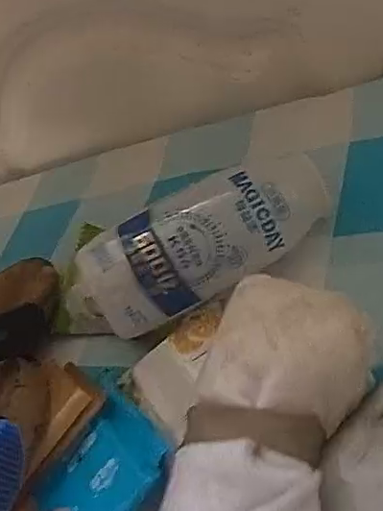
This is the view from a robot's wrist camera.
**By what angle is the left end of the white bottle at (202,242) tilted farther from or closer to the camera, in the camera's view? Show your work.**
Ends: left (83,308); right (321,177)
Axis, right to left (right, down, forward): (-0.87, 0.48, -0.09)
Result: 7 deg closer.

